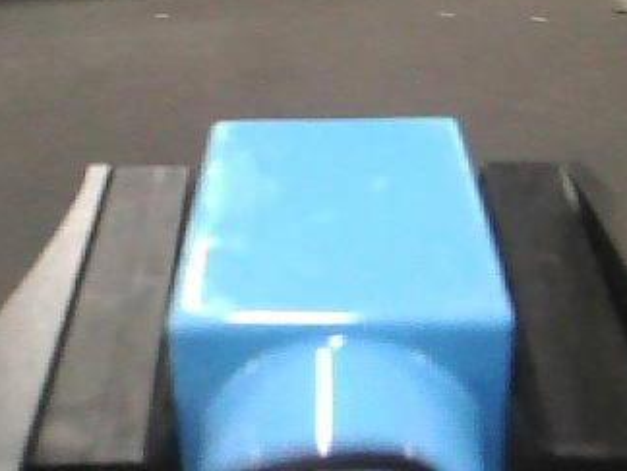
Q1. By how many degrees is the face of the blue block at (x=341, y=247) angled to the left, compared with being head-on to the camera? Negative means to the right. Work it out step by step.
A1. Normal (right, down, forward): [0.02, -0.80, -0.61]
Result: -4

